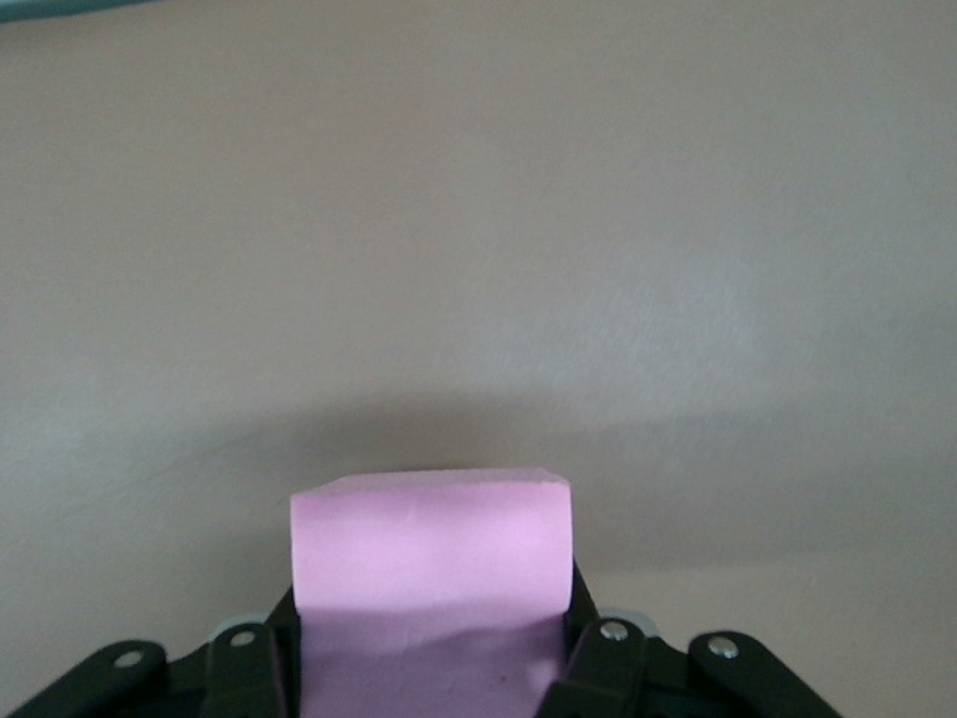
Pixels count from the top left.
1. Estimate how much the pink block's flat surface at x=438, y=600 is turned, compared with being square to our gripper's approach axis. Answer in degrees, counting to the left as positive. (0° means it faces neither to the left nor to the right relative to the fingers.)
-1
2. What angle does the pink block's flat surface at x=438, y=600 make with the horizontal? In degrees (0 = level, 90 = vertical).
6 degrees
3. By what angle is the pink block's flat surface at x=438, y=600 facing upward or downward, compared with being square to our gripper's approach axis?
12 degrees up
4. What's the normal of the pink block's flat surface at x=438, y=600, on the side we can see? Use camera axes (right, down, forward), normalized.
[0.01, -0.09, -1.00]
